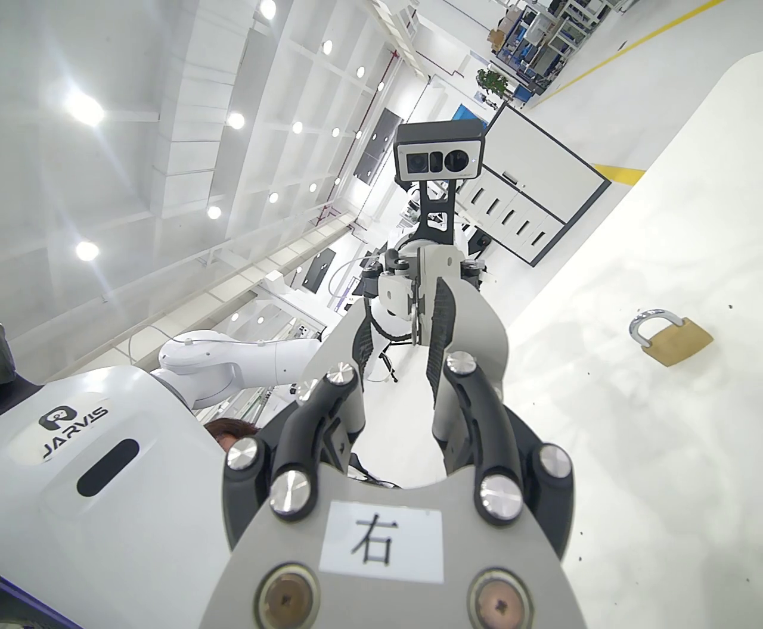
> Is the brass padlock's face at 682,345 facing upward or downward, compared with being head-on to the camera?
down
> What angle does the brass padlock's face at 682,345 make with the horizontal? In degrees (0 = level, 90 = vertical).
82 degrees
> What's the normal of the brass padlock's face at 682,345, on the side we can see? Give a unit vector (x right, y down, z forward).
x=-0.44, y=0.56, z=-0.70
